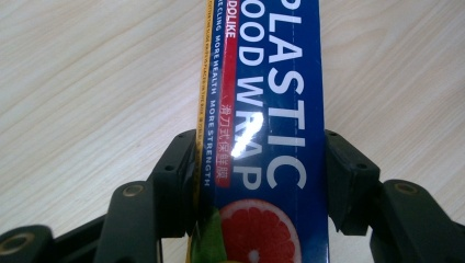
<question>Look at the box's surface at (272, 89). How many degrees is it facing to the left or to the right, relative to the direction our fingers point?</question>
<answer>9° right</answer>
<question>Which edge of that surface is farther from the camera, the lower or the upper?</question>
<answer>Upper</answer>
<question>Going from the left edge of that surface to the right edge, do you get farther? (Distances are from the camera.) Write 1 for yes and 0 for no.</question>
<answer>1</answer>
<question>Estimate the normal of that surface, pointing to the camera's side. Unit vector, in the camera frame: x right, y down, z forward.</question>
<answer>(0.12, -0.33, -0.94)</answer>
